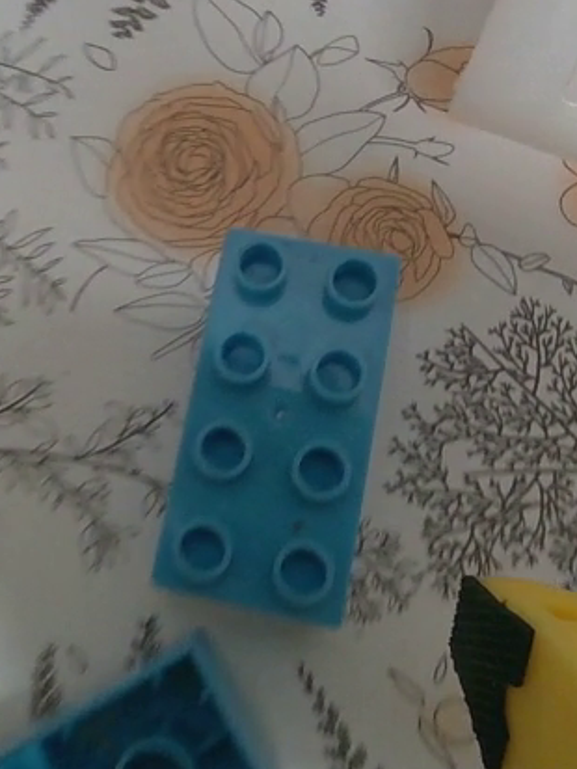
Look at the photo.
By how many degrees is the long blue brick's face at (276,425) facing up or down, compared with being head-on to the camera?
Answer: 7° up.
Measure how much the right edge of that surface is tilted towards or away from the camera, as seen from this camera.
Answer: 3° away.
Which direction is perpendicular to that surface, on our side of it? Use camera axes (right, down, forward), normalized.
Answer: (0.07, -0.18, -0.98)
